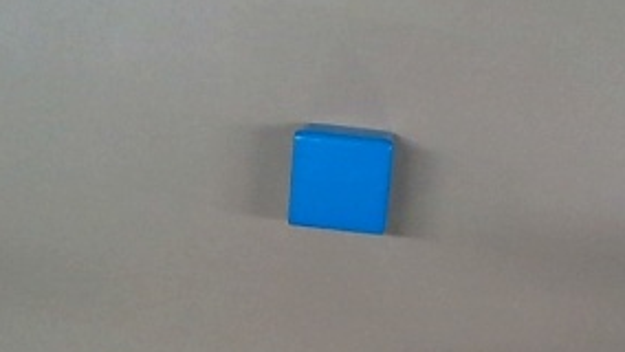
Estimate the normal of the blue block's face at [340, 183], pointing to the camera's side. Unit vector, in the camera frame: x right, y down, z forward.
[-0.08, 0.13, -0.99]
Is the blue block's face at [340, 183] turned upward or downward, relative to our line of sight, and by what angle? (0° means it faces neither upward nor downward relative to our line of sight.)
8 degrees downward
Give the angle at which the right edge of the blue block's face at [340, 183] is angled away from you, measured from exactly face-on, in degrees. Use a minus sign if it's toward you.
-3
